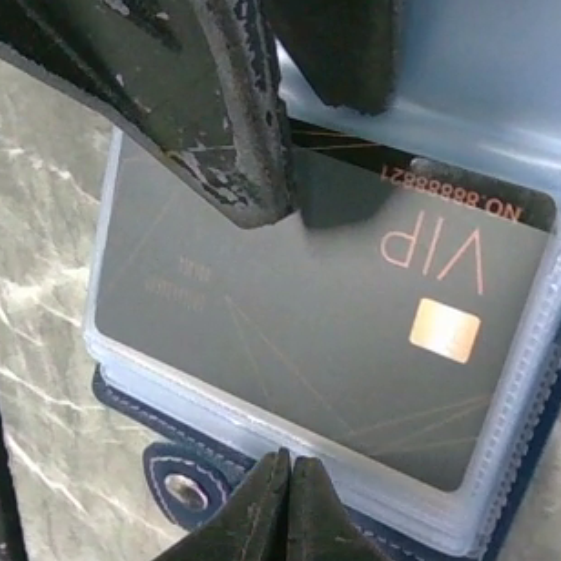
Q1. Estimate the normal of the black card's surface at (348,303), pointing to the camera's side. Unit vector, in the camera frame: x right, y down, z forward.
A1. (-0.48, 0.11, -0.87)

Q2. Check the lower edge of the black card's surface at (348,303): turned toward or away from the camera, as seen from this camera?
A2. Away from the camera

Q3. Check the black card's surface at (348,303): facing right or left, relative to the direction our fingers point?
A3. Left

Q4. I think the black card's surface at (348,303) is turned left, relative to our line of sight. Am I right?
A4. Yes

